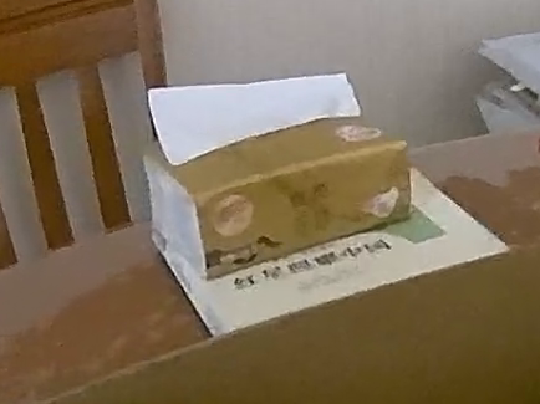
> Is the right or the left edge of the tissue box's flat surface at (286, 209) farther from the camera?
Right
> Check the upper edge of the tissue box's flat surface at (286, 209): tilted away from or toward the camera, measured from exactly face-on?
Toward
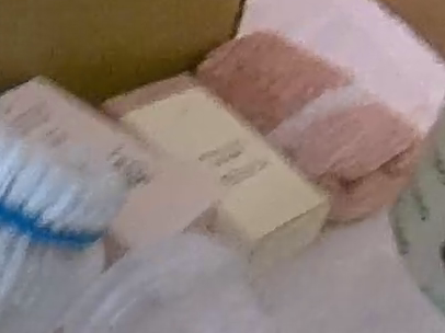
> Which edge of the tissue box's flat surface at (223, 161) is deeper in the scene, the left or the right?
Right
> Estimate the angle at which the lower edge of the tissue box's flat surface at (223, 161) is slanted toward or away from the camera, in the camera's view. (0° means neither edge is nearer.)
Toward by 49°
